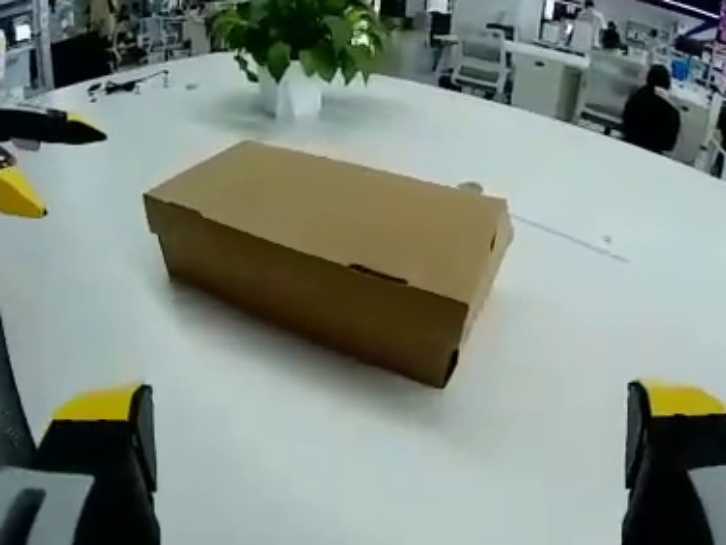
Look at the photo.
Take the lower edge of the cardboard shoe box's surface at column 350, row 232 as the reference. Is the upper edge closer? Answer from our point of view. No.
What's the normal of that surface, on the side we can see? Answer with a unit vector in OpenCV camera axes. [0.03, -0.79, -0.62]
